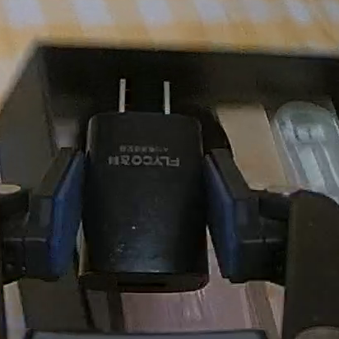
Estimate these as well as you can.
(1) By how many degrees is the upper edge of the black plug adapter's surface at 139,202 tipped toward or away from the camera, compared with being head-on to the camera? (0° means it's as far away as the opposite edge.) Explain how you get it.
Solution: Normal (right, down, forward): [0.07, -0.35, -0.93]
Result: away by 17°
